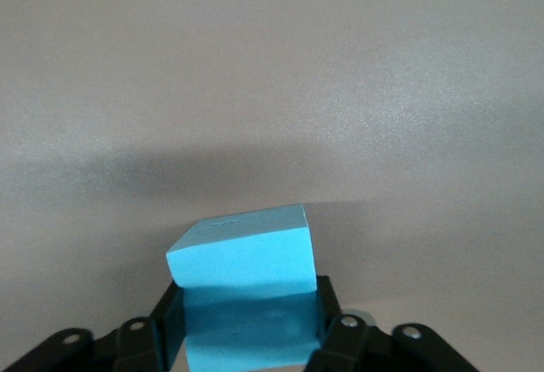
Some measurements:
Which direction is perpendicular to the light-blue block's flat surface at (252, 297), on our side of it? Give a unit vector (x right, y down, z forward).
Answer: x=-0.06, y=0.09, z=-0.99
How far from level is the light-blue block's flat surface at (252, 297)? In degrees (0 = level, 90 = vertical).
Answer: 3°
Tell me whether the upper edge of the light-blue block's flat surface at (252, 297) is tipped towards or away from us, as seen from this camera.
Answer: Towards
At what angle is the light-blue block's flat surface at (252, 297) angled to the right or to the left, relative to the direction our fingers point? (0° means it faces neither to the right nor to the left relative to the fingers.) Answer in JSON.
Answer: {"direction": "left", "degrees": 4}
